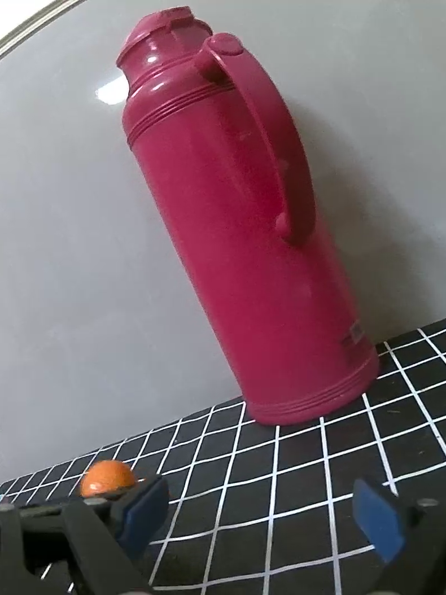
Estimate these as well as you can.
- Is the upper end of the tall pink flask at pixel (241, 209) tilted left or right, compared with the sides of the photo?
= left
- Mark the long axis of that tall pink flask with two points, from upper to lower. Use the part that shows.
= (152, 13) and (323, 415)
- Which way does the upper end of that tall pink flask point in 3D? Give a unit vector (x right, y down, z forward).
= x=-0.40, y=-0.90, z=-0.16
